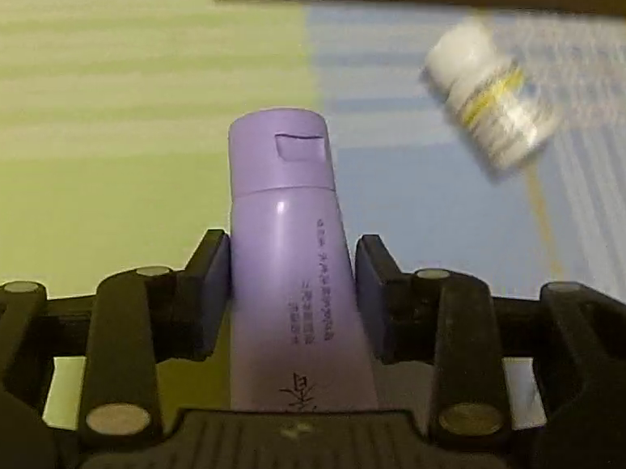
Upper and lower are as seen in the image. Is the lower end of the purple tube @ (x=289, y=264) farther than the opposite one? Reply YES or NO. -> NO
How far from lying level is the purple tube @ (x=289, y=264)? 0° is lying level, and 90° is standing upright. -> 6 degrees.
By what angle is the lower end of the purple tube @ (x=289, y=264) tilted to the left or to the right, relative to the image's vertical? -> 6 degrees to the right.
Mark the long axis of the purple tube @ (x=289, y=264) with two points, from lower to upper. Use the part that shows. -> (x=307, y=418) and (x=273, y=108)
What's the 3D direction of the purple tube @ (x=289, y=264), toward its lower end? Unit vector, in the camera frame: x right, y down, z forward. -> [0.12, 0.95, -0.30]
